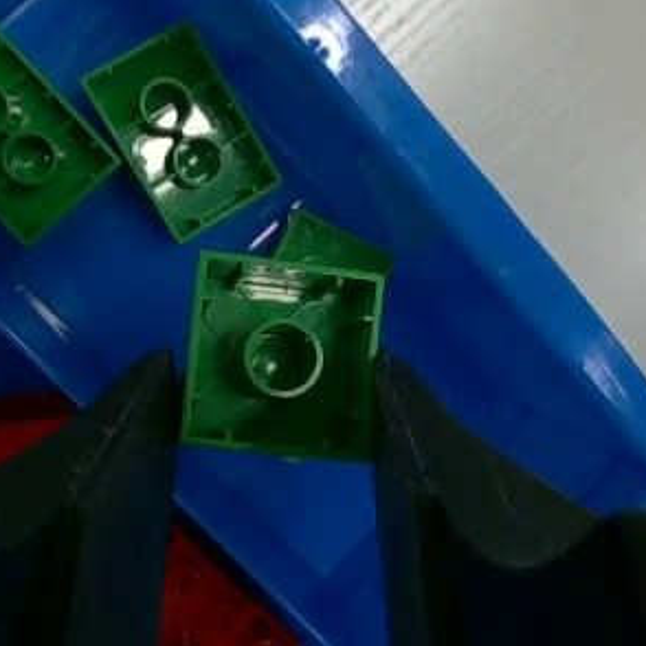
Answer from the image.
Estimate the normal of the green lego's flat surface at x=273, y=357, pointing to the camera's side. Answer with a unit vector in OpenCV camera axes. (0.20, -0.01, -0.98)
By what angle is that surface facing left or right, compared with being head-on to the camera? 8 degrees right.
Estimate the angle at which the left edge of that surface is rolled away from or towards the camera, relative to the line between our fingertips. 11 degrees towards.
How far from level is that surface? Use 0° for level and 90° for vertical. 8 degrees.
